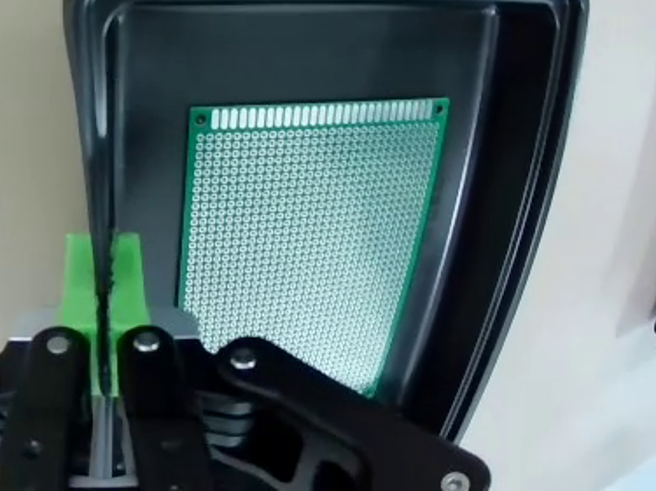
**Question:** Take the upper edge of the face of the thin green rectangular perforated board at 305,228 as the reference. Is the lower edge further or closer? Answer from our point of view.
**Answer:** Further.

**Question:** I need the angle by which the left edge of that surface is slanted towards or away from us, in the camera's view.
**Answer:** Towards by 25 degrees.

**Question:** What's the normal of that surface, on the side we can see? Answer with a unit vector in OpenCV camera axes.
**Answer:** (0.39, 0.52, -0.76)

